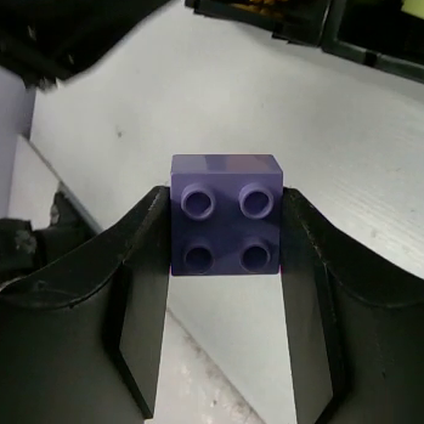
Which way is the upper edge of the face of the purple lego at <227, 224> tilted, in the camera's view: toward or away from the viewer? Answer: toward
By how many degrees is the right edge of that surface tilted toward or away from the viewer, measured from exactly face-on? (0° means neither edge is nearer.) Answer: 3° away
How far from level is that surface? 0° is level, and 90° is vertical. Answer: 51°
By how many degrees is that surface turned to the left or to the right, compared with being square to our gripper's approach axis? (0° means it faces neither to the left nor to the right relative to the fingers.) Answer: 4° right
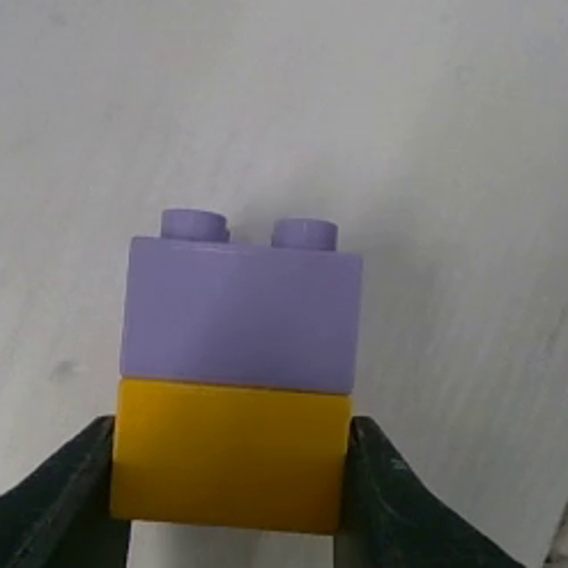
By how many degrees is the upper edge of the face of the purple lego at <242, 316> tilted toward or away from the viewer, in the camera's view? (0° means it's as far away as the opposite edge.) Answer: 0°
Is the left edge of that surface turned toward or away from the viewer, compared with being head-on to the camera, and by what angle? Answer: 2° away
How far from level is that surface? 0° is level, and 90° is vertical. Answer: 3°
